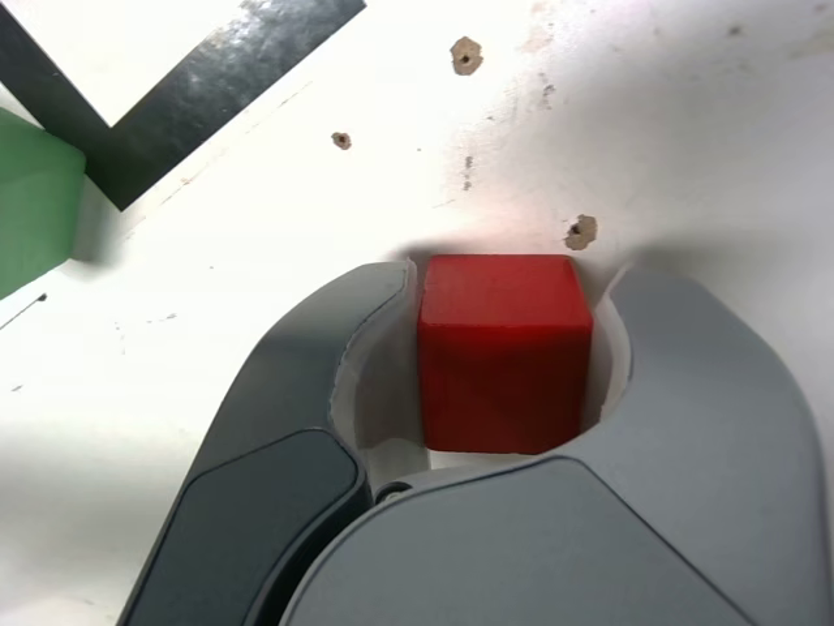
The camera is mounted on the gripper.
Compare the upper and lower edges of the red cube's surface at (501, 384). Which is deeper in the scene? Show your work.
Normal (right, down, forward): x=-0.14, y=0.43, z=-0.89
Result: Lower.

